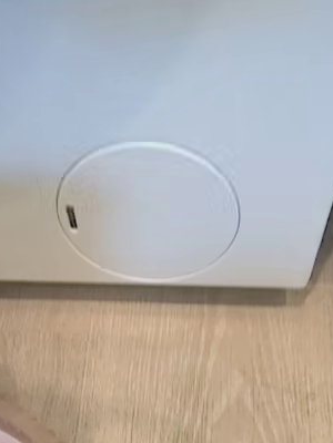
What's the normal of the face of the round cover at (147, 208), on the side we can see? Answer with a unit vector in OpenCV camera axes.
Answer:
[-0.03, 0.72, -0.69]
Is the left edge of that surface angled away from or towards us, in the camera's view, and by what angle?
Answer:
away from us by 4°
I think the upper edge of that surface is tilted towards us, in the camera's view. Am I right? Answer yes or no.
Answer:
yes
